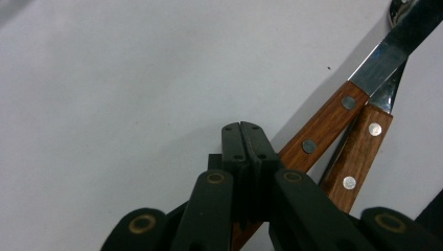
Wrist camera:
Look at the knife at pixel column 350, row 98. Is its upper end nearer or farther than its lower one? farther
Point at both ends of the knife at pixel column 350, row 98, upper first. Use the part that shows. column 441, row 0 and column 287, row 167
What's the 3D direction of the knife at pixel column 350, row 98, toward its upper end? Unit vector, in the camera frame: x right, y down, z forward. (0.70, -0.71, 0.10)
